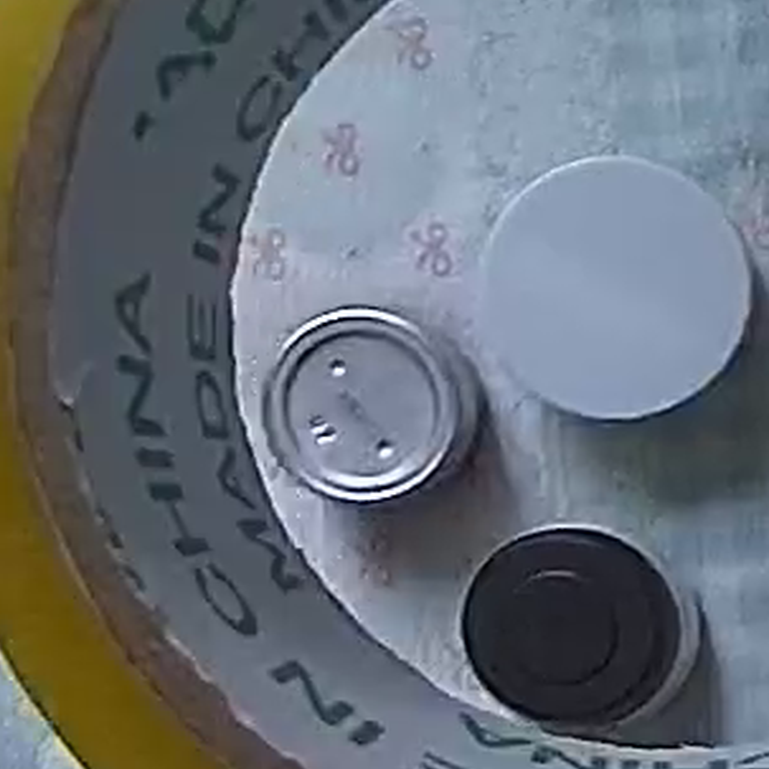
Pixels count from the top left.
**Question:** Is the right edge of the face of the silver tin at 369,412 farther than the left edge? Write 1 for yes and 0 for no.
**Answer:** 0

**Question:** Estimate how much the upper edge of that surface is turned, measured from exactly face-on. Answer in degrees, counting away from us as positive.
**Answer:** -1

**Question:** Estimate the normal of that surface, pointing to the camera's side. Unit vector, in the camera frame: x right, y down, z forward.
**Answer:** (-0.20, -0.01, -0.98)

